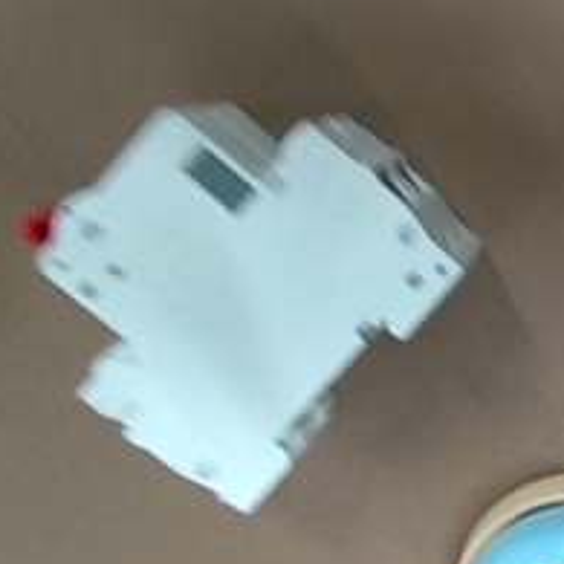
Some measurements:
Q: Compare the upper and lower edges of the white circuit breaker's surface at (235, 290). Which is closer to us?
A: The upper edge
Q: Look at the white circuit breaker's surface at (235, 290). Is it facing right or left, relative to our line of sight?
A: Left
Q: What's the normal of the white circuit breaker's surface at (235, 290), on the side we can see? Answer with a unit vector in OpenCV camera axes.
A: [-0.28, 0.19, -0.94]
